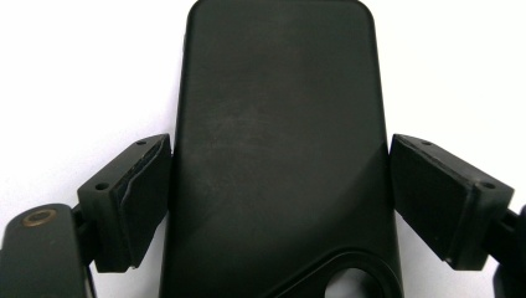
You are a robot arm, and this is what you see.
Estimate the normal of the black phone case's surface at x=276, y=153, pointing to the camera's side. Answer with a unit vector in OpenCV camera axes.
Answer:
x=0.04, y=-0.24, z=-0.97
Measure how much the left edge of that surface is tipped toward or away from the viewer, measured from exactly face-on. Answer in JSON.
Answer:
{"direction": "toward", "degrees": 5}
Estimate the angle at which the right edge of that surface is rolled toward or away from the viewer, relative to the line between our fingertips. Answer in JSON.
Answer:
{"direction": "away", "degrees": 2}
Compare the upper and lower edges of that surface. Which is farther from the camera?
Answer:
Upper
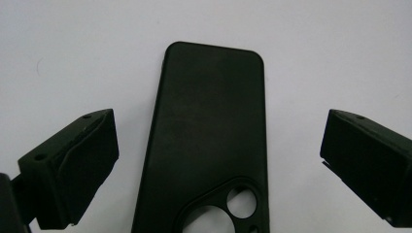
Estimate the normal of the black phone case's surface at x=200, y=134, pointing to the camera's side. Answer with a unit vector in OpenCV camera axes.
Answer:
x=0.09, y=-0.39, z=-0.92
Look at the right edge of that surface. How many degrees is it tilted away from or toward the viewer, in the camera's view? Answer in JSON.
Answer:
{"direction": "away", "degrees": 4}
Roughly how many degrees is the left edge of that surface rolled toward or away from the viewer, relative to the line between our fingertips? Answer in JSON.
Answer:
{"direction": "toward", "degrees": 5}
